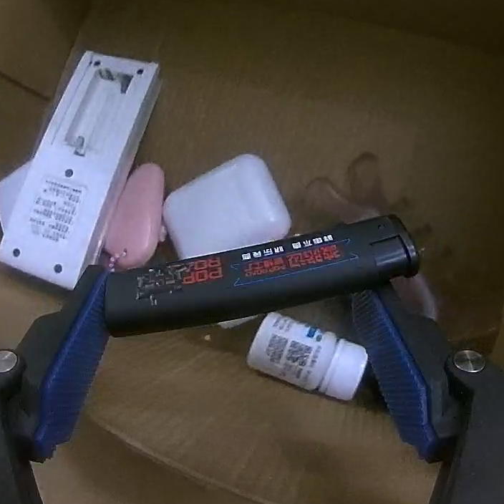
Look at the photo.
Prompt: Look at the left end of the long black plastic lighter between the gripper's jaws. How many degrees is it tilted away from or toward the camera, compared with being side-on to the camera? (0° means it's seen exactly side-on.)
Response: 2° toward

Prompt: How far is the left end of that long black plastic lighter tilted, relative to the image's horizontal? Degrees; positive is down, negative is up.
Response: 13

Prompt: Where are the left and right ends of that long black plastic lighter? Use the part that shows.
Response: 94,312 and 415,241

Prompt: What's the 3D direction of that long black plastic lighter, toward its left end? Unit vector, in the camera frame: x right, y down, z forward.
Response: [-0.98, 0.22, -0.03]

